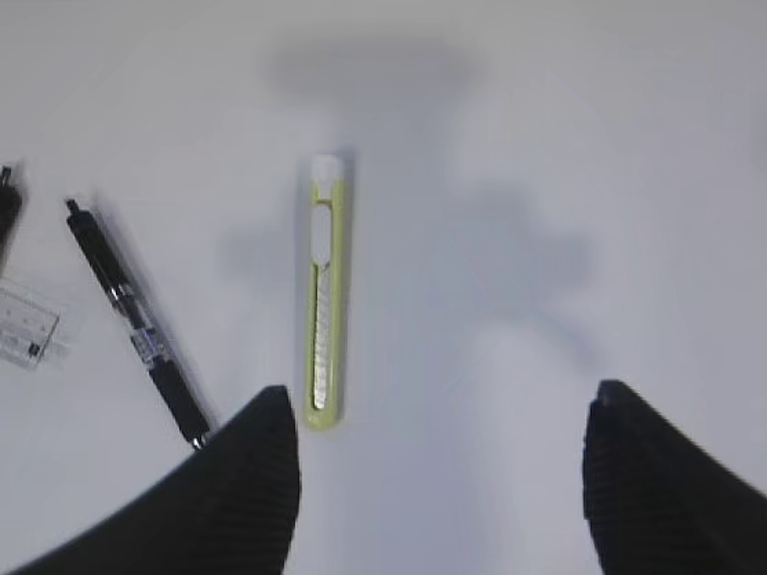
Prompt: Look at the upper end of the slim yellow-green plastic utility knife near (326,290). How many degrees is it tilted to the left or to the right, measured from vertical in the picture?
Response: right by 1 degree

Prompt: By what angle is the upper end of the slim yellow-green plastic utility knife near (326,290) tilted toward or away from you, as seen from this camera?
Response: toward by 1 degree

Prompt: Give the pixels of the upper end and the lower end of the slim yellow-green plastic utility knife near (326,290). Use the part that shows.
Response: (328,155) and (324,429)

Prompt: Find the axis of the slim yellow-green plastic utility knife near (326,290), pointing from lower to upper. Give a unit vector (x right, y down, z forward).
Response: (0.01, -1.00, -0.01)

